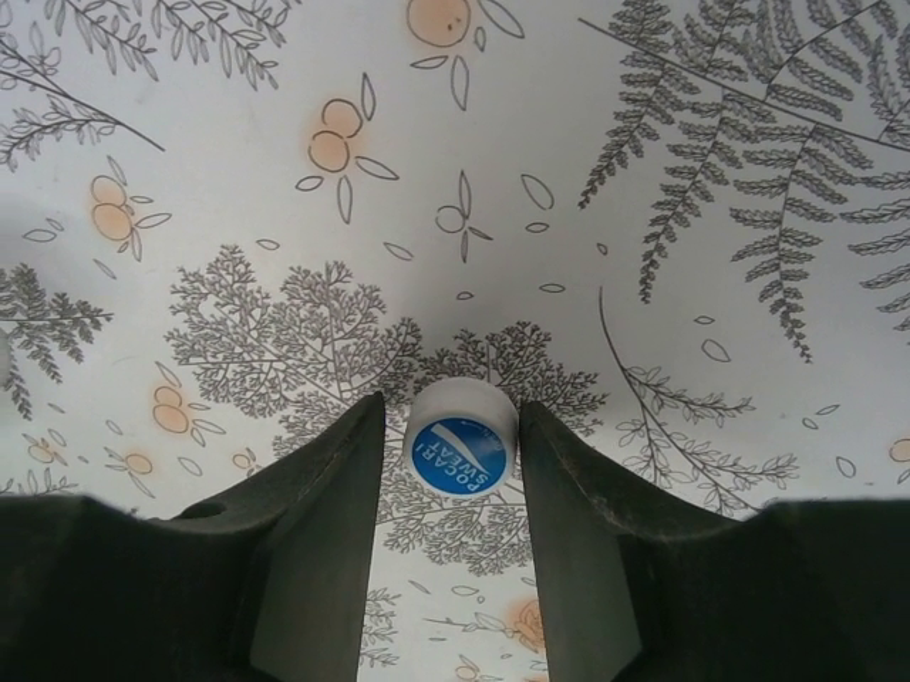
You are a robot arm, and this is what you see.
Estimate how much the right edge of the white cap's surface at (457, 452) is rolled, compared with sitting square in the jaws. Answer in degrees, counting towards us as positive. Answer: 6
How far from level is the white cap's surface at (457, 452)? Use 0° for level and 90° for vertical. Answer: 1 degree
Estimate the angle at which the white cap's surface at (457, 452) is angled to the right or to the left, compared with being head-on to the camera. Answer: to the left by 8 degrees
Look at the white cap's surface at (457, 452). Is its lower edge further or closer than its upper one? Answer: further
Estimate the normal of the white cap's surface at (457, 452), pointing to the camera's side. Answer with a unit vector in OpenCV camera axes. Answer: x=-0.11, y=0.43, z=-0.90
